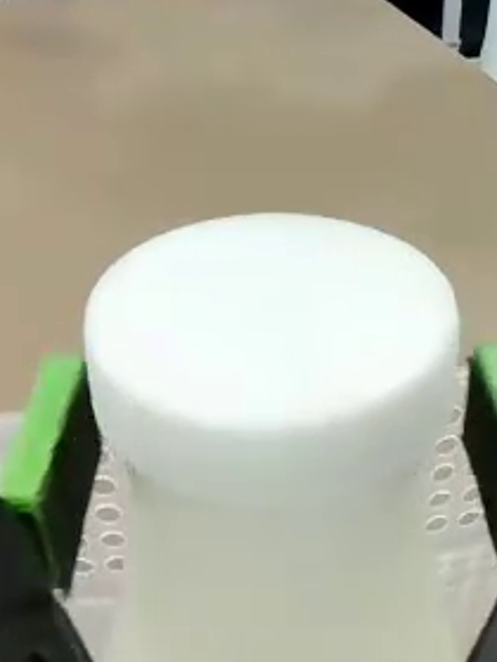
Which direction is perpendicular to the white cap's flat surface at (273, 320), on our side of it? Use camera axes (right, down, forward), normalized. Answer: (-0.03, -0.80, -0.60)
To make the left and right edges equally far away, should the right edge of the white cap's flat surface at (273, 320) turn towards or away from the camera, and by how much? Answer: turn it away from the camera by 2 degrees
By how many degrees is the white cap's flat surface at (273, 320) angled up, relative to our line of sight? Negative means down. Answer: 54
